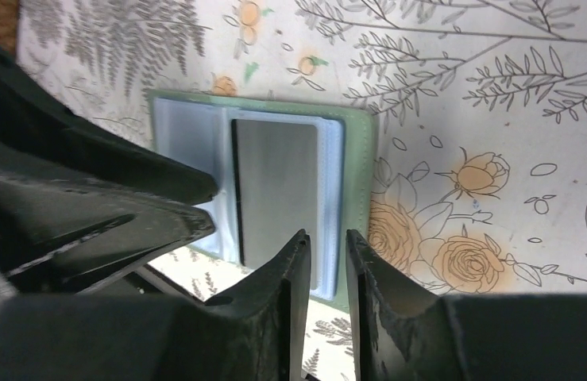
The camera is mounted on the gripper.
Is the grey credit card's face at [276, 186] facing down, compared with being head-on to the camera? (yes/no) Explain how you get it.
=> Normal (right, down, forward): (-0.59, 0.21, -0.78)
Result: Yes
